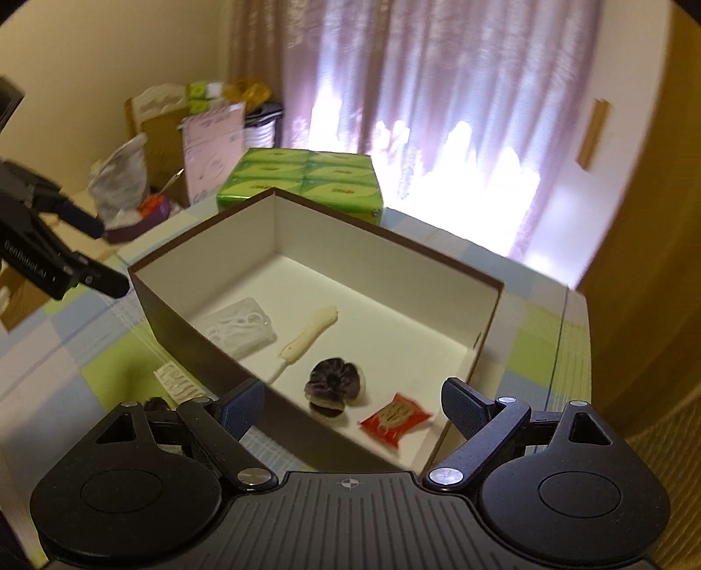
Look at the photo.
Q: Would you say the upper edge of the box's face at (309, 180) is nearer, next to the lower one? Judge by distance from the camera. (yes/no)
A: no
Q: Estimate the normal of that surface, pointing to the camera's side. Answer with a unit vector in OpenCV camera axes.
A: (0.12, -0.74, -0.67)
